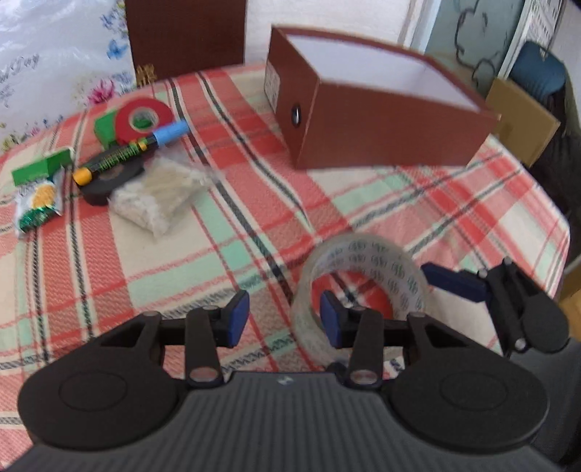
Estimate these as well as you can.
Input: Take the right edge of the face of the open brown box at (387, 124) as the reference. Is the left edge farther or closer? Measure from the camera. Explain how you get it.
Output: Normal (right, down, forward): (0.24, 0.86, -0.45)
Result: closer
